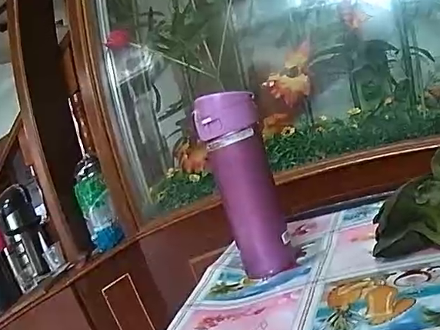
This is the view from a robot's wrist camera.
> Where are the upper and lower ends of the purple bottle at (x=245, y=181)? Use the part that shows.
(x=221, y=88) and (x=274, y=274)
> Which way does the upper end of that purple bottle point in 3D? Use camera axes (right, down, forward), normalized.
(-0.33, -0.94, -0.09)
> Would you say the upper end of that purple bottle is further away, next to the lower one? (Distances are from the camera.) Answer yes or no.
No
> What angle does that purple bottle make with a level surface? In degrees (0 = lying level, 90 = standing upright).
89 deg
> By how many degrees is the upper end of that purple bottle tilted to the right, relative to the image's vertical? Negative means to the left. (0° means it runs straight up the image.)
-16
